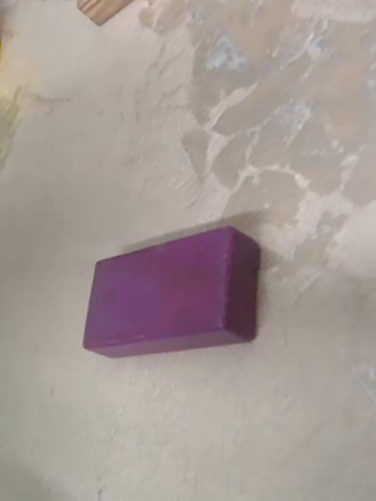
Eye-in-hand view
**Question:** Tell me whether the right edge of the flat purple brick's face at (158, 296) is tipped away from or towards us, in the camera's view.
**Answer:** towards

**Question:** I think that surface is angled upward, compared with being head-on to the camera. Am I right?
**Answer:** yes

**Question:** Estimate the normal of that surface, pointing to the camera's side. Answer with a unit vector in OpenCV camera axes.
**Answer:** [-0.65, -0.34, -0.68]

